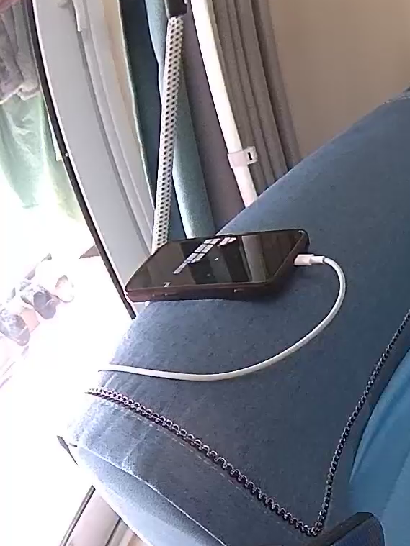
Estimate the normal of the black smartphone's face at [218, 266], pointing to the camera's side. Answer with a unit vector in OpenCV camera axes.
x=-0.37, y=-0.81, z=-0.45

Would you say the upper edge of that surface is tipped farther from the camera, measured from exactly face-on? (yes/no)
Yes

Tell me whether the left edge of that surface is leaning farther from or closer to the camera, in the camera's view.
Farther

